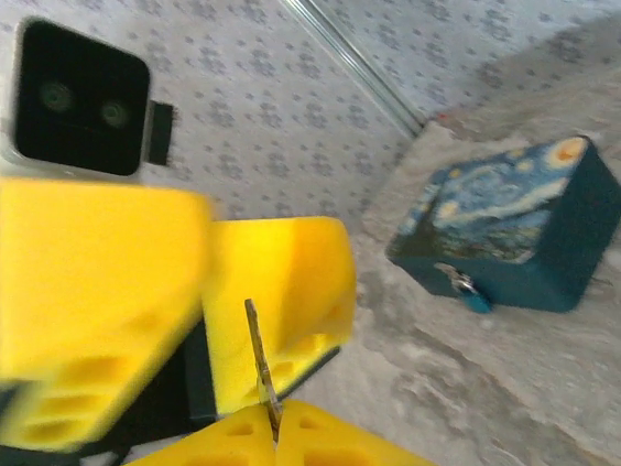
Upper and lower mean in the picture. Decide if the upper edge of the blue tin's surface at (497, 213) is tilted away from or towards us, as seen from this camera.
away
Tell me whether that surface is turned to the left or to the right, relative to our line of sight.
left
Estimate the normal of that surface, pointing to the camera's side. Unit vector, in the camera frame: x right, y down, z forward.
[-0.72, -0.59, -0.37]
